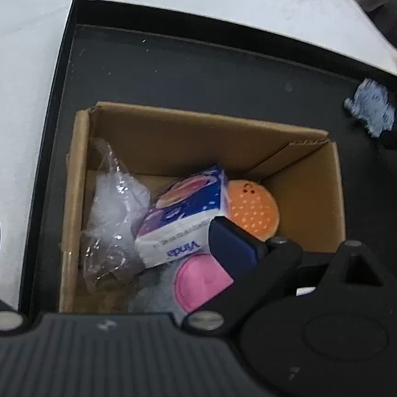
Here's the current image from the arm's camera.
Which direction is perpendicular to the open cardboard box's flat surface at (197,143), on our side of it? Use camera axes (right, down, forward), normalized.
x=0.05, y=0.95, z=-0.31

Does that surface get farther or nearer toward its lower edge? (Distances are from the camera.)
farther

